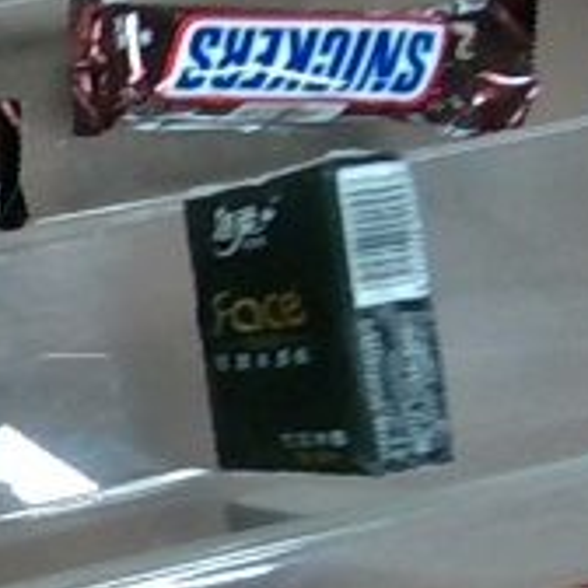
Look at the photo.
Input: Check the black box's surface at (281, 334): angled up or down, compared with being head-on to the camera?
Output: Down.
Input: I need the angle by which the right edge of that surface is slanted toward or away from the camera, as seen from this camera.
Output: 49° toward.
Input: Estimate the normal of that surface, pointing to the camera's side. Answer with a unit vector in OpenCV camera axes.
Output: [-0.75, 0.13, -0.65]
